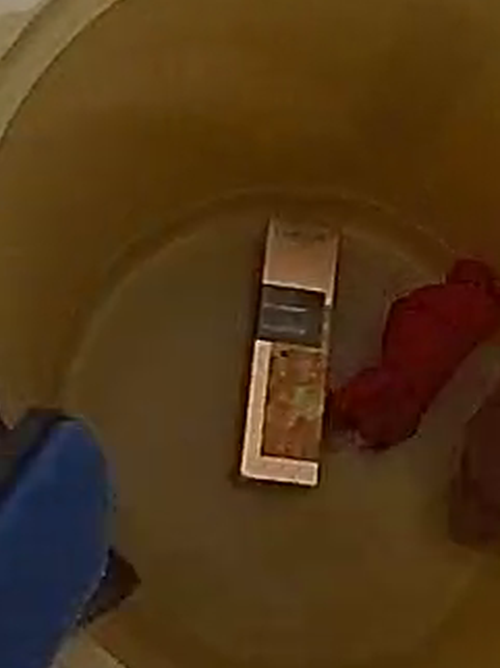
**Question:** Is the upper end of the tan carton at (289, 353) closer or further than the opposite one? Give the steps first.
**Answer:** Ends: upper (299, 221); lower (281, 485)
Axis, lower to upper (right, down, forward): (0.09, -0.98, 0.20)
Result: Further

